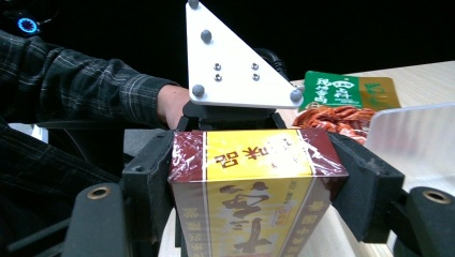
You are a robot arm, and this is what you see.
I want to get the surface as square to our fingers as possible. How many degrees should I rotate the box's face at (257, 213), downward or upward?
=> Turn it 22 degrees upward
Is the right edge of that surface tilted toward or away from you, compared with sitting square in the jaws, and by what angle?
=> 4 degrees away from me
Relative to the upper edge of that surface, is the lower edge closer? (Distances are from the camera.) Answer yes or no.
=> No
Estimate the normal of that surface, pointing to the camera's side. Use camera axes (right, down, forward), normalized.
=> x=0.07, y=0.64, z=-0.76
